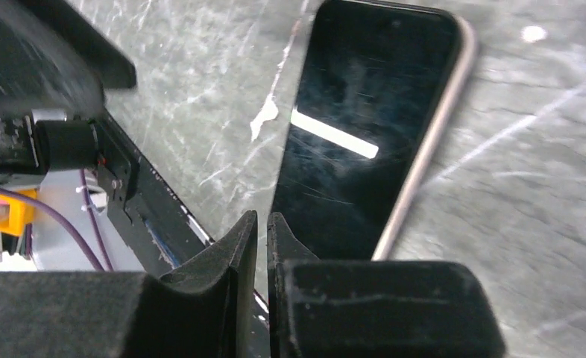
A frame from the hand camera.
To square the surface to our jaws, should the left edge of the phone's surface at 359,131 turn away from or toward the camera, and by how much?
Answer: Turn it 37° toward the camera.
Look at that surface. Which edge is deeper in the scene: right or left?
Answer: Left.
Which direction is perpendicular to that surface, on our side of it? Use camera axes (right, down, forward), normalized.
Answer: x=-0.57, y=0.19, z=-0.80
